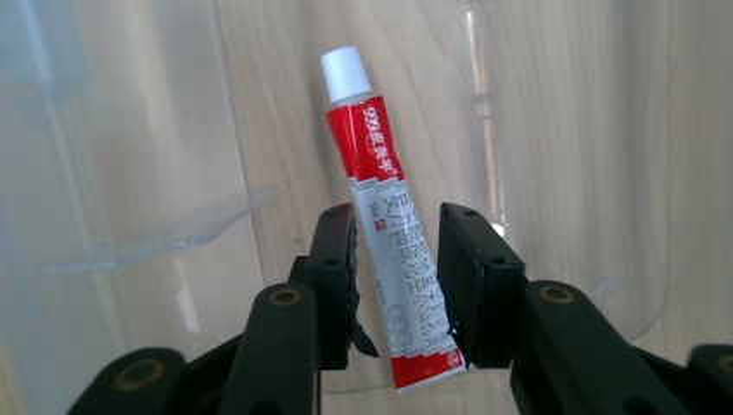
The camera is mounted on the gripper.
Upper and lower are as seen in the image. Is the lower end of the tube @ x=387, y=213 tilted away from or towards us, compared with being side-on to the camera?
away from us
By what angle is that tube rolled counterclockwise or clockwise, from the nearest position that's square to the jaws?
16 deg counterclockwise
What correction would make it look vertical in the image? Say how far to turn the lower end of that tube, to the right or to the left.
turn it 15 deg to the left
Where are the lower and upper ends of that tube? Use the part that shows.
x=433, y=384 and x=342, y=48
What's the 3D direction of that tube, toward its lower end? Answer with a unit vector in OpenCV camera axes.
(0.27, 0.93, 0.25)
